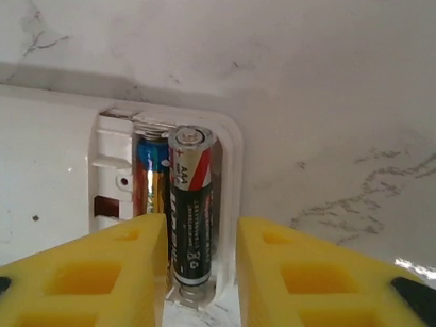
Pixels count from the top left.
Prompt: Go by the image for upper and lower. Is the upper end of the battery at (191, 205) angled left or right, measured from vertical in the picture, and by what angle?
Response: 0 degrees

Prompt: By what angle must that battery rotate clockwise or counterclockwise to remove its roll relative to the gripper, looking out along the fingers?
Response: 0 degrees

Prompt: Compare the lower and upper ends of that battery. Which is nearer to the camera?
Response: the upper end

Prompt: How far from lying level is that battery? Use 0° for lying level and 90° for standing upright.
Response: 8 degrees

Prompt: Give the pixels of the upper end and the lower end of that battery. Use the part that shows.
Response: (191, 126) and (192, 294)

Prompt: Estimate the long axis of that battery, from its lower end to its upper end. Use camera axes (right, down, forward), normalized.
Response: x=0.02, y=-0.89, z=-0.46

